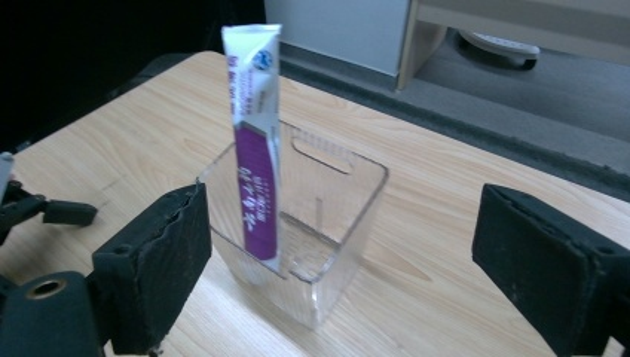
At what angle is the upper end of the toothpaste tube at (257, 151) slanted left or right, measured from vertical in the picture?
Left by 2 degrees.

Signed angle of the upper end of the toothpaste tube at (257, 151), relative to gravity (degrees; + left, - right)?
-12

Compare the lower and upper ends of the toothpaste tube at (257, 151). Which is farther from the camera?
Lower.

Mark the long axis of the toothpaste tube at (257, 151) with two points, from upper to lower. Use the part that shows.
(254, 25) and (261, 269)

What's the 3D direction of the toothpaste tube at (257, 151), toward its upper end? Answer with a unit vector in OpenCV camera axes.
[0.03, -0.94, -0.34]

